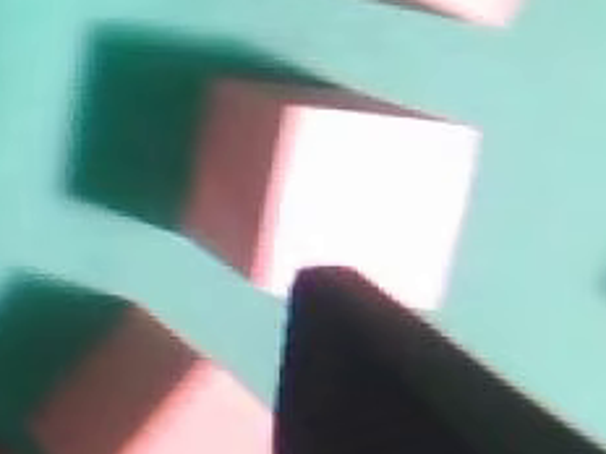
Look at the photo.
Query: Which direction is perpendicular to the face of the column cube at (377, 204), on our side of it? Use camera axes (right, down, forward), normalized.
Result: (0.47, 0.30, -0.83)
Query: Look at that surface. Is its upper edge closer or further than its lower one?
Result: Closer.
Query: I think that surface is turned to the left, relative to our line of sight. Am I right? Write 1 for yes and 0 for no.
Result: 0
